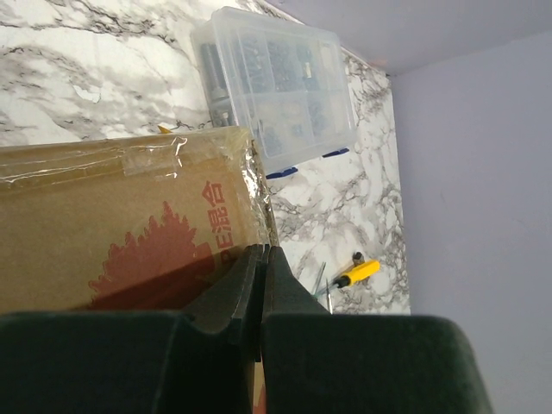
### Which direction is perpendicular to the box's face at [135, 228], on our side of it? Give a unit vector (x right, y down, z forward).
x=0.75, y=-0.06, z=-0.65

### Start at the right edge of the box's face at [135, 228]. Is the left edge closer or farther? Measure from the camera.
closer

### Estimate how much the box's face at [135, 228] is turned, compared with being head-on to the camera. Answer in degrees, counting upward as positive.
1

